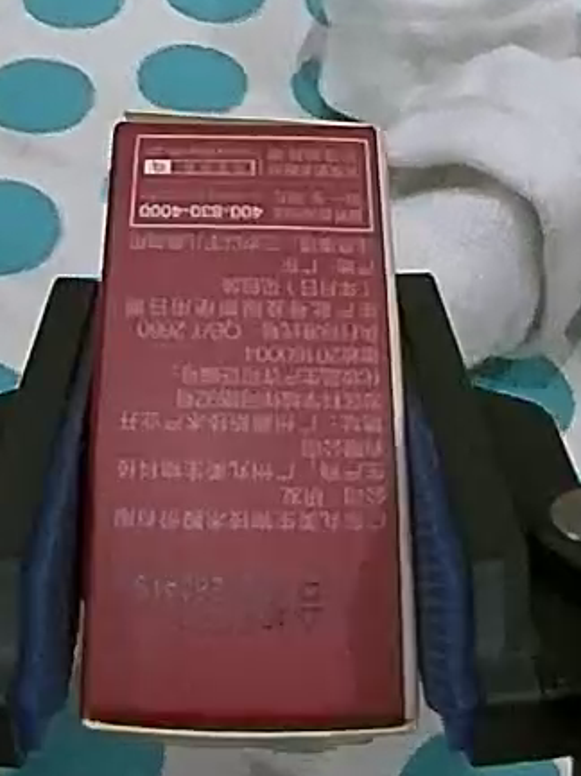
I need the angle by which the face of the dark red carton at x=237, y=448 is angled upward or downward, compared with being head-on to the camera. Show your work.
Normal (right, down, forward): (0.04, -0.33, -0.94)
Result: 16 deg upward
